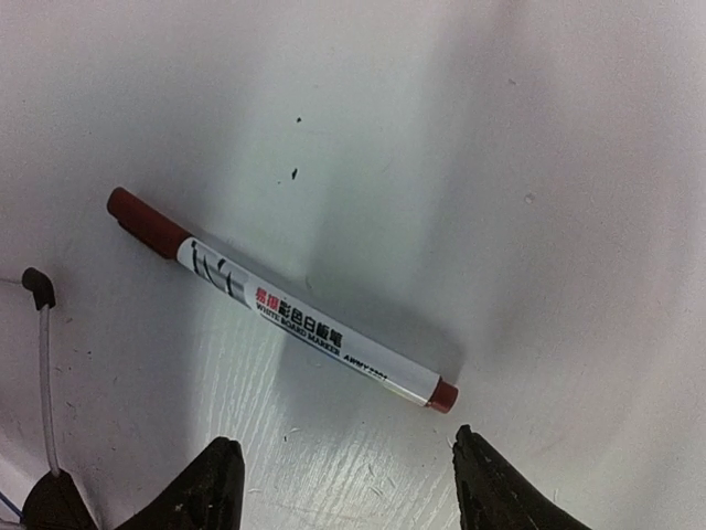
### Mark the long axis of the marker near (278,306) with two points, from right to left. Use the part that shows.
(453,404) and (108,198)

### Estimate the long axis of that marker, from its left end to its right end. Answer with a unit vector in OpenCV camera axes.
(0.87, 0.47, -0.14)

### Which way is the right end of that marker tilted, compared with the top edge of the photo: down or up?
Down

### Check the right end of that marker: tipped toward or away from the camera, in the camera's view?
Toward

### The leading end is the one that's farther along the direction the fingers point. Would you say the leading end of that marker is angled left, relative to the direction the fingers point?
Yes

